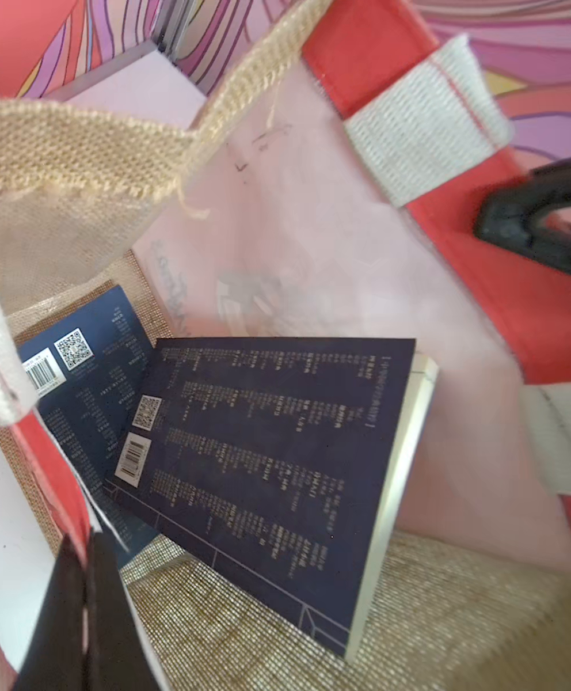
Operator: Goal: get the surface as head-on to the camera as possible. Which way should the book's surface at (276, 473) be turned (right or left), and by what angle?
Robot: Turn it 36 degrees right.
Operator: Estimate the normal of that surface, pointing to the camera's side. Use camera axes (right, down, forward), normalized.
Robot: [-0.58, -0.38, -0.72]
